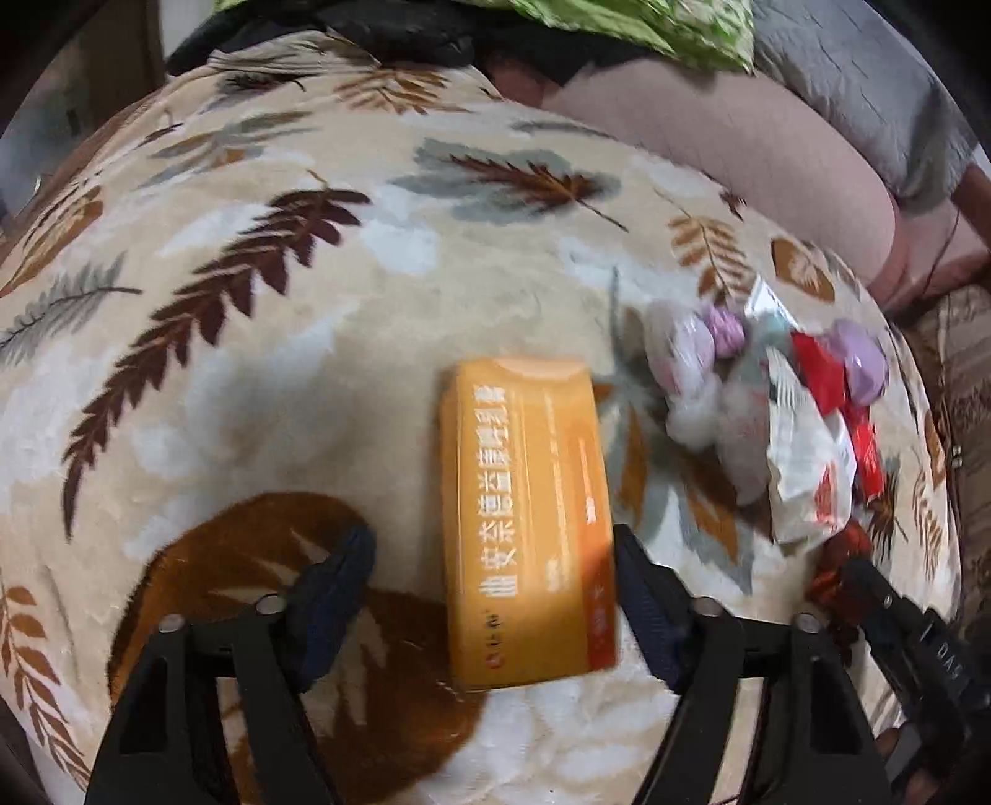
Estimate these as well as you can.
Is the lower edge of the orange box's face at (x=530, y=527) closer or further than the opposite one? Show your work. Normal (right, down, forward): (0.18, -0.48, -0.86)
Result: closer
